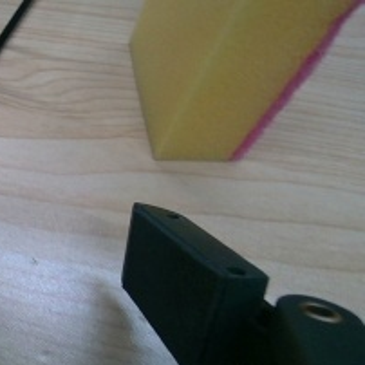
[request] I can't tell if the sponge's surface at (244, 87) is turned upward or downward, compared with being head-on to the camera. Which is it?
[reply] Down.
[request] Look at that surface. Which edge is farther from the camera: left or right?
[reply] Right.
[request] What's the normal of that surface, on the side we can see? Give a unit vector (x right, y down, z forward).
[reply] [0.16, 0.81, -0.56]
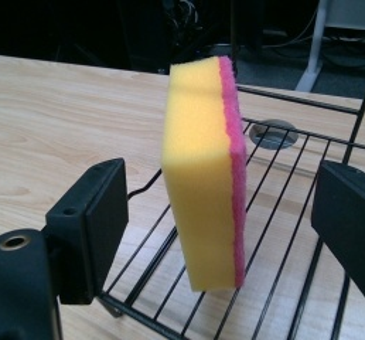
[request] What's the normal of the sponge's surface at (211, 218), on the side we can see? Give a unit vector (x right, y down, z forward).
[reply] [-0.01, 0.70, -0.71]
